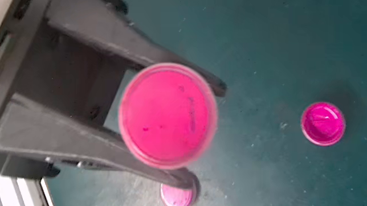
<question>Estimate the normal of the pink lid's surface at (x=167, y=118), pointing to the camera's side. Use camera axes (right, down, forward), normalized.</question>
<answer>x=0.02, y=-0.17, z=-0.99</answer>
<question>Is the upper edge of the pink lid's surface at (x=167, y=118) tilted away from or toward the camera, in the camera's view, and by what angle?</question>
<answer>8 deg away</answer>
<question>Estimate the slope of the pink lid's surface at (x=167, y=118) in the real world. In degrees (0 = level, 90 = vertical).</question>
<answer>20 deg</answer>
